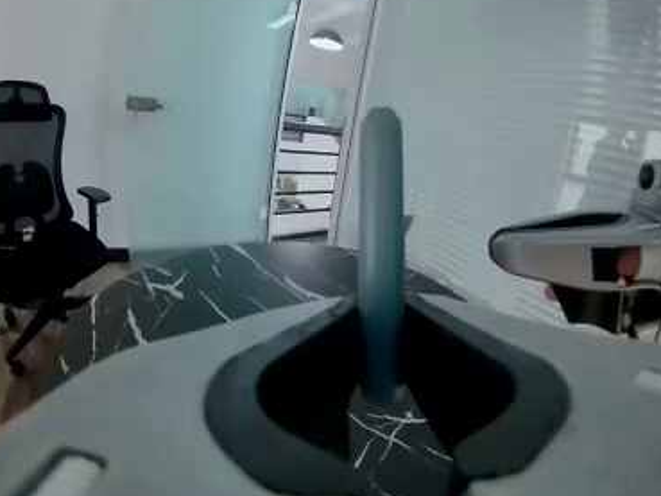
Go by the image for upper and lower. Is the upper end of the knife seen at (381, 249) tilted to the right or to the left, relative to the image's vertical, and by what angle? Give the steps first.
Ends: upper (381, 108); lower (381, 403)
Result: 0 deg
